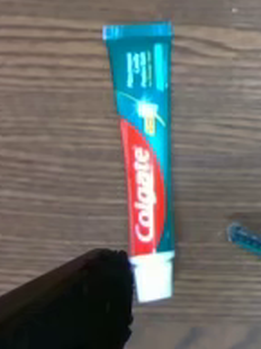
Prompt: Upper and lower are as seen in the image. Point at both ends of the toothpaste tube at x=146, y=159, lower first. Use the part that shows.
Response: x=156, y=300 and x=137, y=22

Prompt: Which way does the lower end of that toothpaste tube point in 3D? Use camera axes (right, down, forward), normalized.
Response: x=0.09, y=0.98, z=-0.17

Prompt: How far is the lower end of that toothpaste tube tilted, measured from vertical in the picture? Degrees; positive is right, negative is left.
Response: 4

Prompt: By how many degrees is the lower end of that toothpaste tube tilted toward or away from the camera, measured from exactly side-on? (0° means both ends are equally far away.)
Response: 11° toward the camera.

